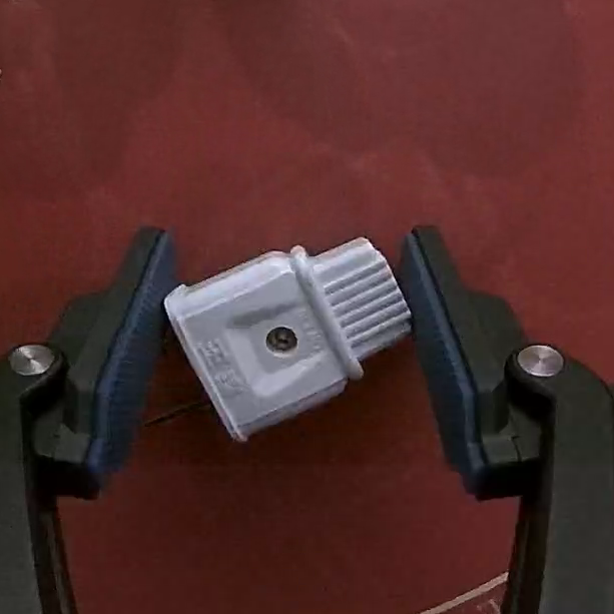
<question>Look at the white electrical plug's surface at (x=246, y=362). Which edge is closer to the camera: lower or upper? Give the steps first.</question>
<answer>Normal (right, down, forward): x=0.14, y=0.11, z=-0.98
Result: Upper</answer>
